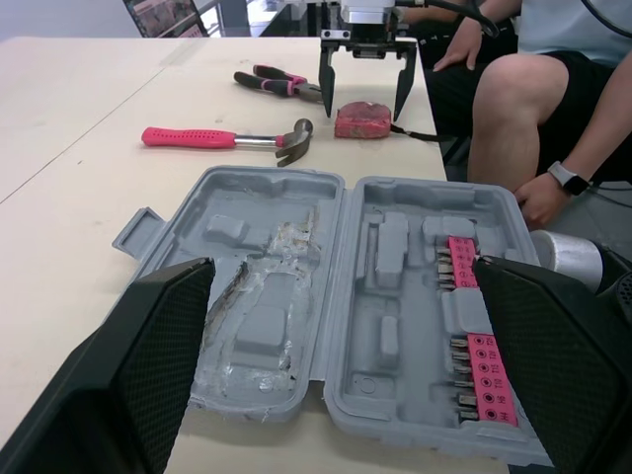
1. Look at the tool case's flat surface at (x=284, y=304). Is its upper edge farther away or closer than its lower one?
Farther away.
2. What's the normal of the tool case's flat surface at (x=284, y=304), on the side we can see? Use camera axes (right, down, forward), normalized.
[-0.04, -0.74, -0.67]
